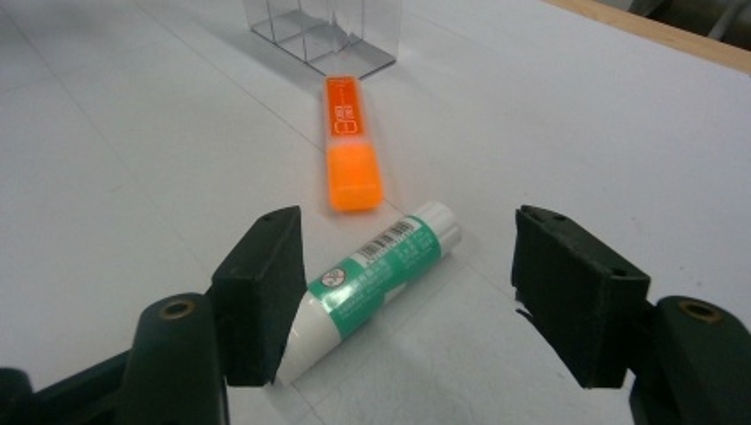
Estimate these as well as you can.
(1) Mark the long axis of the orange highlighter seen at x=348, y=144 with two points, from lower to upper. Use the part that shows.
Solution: x=358, y=209 and x=338, y=75
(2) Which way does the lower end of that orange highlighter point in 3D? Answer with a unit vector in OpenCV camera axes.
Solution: [0.14, 0.75, -0.64]
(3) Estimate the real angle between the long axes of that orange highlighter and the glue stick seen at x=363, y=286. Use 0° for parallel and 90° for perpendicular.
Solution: 55°
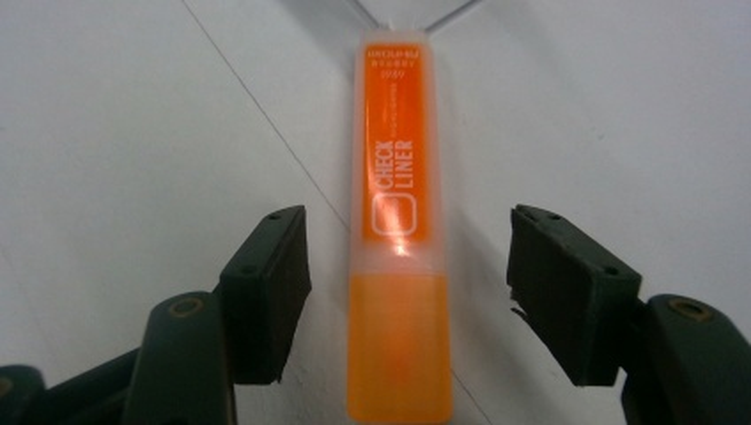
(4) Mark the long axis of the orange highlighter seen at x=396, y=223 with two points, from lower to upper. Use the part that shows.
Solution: x=403, y=422 and x=388, y=30
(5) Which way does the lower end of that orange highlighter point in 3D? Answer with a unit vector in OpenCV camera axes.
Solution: [0.02, 0.96, -0.27]
